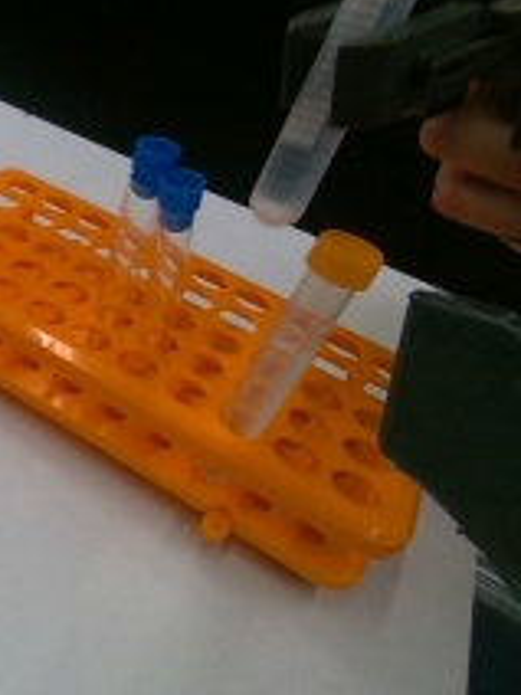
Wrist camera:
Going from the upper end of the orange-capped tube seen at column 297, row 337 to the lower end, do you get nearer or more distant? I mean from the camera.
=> More distant.
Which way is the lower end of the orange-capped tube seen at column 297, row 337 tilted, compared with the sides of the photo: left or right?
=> Left.
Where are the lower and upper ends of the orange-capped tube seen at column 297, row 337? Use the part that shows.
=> column 236, row 430 and column 361, row 238
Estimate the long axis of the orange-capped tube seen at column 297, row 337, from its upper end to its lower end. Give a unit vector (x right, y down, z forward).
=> [-0.42, 0.73, 0.54]
